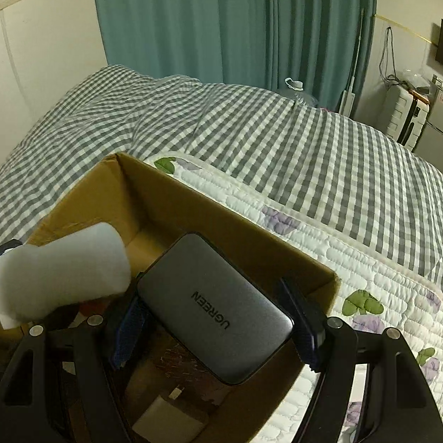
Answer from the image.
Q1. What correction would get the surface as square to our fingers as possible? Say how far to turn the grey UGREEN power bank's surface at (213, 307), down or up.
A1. turn it 33 degrees down

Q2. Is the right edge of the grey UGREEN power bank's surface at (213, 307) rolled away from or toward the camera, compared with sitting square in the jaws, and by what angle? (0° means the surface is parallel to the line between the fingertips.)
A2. 6 degrees toward the camera

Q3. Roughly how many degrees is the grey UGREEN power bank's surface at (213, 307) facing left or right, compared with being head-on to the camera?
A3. 6 degrees left

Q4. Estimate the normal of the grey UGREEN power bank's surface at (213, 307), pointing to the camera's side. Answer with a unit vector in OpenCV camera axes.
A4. [-0.07, -0.30, -0.95]

